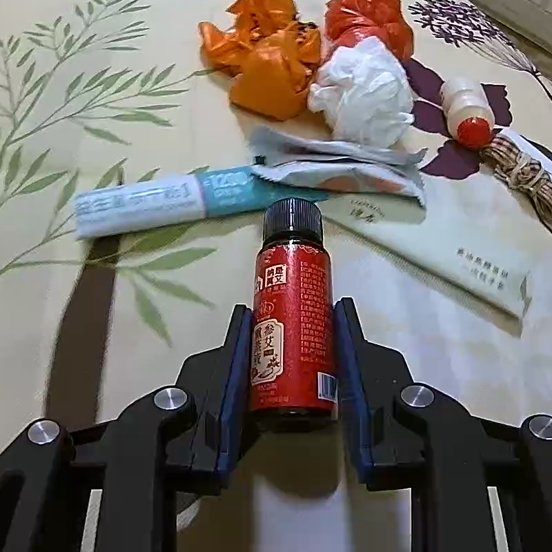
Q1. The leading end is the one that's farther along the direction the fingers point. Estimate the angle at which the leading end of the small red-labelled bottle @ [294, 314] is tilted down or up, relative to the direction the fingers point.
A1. 36° up.

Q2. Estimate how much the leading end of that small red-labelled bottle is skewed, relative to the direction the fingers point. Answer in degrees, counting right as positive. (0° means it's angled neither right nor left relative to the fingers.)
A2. -1

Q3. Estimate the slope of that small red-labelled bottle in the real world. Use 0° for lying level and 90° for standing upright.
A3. 1°.

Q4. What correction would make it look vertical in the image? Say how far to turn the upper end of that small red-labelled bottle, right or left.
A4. Turn it 1° right.

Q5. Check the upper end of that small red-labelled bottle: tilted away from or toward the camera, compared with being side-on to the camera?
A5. Away from the camera.

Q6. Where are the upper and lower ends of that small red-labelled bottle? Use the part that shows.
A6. [292, 198] and [295, 430]

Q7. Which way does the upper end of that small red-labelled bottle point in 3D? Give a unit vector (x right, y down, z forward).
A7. [0.01, -0.86, 0.50]

